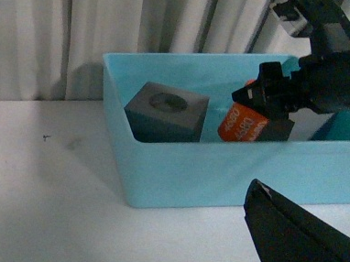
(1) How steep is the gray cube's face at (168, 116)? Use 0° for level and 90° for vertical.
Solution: 1 degree.
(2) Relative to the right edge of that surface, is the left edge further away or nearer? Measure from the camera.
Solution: Nearer.
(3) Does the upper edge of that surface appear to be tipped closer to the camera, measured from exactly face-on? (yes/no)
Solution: No.
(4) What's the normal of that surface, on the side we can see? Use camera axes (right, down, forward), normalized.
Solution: x=0.18, y=-0.80, z=-0.58
